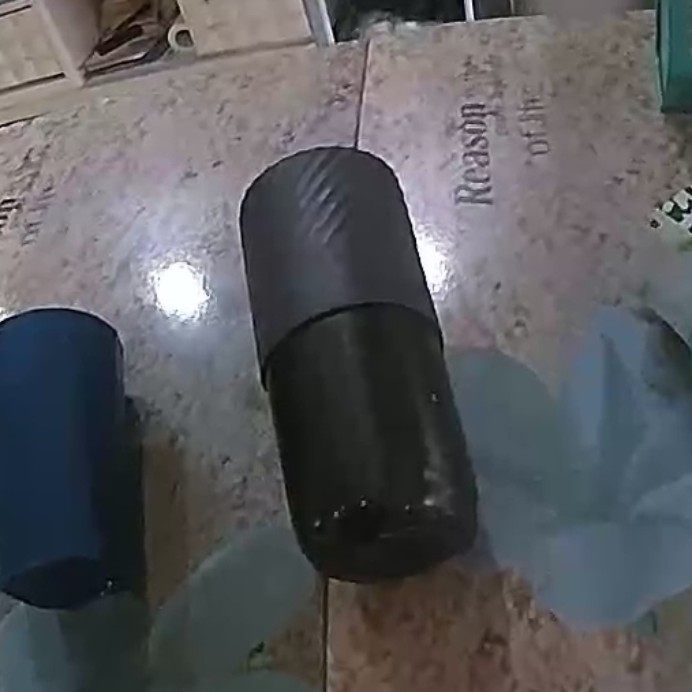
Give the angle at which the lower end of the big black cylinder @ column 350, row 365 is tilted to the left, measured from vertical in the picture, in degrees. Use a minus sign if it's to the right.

-13

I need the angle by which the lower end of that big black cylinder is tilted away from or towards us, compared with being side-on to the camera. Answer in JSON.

{"direction": "towards", "degrees": 32}

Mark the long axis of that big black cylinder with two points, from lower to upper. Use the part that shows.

column 400, row 578 and column 305, row 150

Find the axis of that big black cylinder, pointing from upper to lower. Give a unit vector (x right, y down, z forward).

(0.19, 0.83, -0.52)

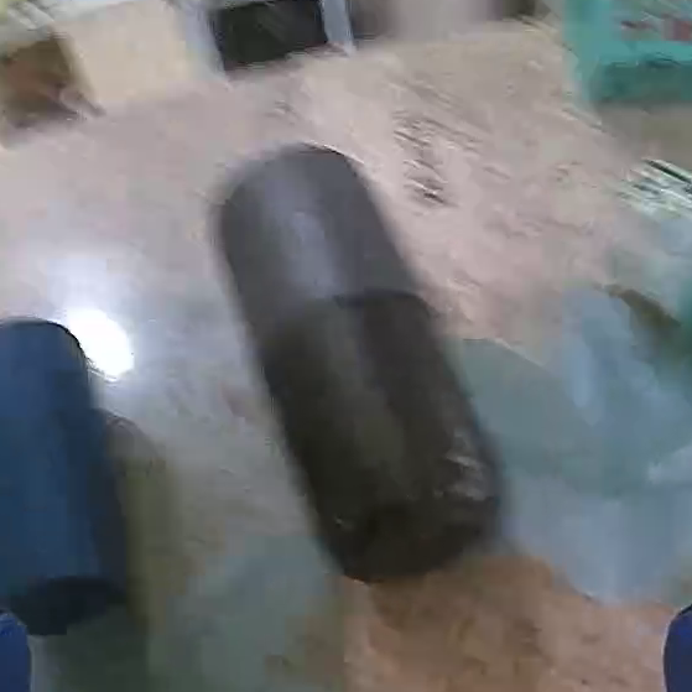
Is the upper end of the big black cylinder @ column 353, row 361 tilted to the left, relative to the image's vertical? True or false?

true

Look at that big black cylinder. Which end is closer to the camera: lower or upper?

the lower end

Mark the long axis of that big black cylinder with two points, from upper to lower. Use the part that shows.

column 272, row 154 and column 434, row 568

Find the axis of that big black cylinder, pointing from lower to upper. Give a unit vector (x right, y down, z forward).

(-0.31, -0.79, 0.53)

